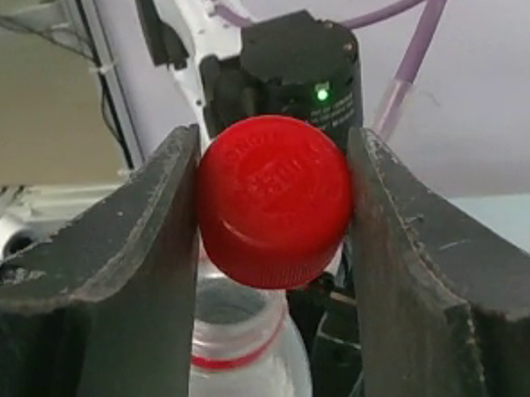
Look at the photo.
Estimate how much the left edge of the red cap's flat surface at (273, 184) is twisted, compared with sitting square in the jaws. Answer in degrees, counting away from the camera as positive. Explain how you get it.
Normal (right, down, forward): (0.04, -0.32, -0.95)
Line between the fingertips: (1.00, 0.00, -0.03)
Result: -4
